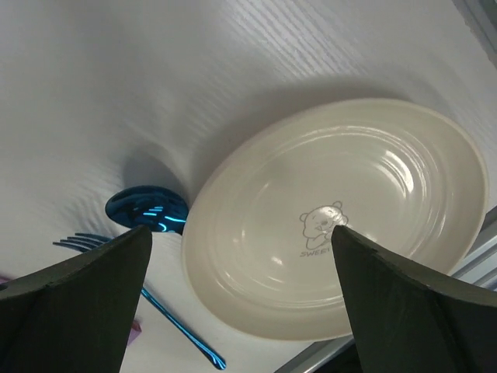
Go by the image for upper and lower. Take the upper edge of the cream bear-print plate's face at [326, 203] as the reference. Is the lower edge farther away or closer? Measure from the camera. Farther away
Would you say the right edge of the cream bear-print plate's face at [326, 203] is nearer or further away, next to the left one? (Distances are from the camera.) Further away
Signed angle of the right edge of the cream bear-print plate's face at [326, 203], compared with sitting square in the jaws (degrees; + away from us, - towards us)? 8
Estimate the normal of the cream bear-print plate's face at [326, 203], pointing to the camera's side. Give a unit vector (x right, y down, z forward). (0.14, 0.51, -0.85)
